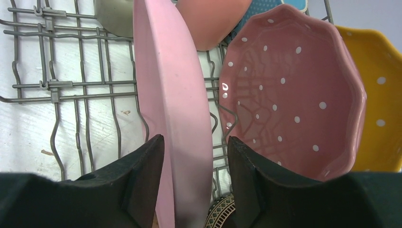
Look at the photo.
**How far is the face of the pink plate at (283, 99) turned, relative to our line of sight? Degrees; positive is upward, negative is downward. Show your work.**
Normal (right, down, forward): [-0.92, 0.11, -0.37]
Result: -6

